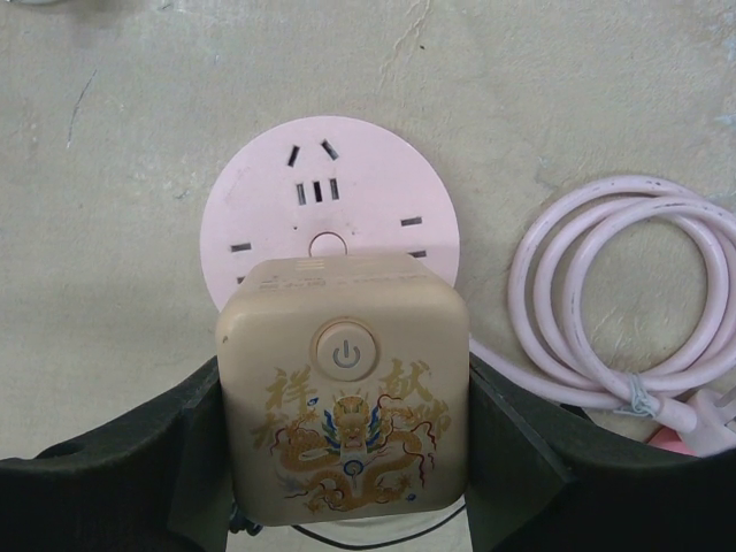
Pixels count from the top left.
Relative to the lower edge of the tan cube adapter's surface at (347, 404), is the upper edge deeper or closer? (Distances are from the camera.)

Closer

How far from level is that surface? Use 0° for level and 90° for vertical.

7 degrees

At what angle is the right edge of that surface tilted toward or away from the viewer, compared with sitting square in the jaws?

3 degrees away

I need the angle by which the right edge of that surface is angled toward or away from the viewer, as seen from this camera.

3 degrees away

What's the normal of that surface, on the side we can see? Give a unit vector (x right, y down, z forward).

[0.08, 0.15, -0.99]

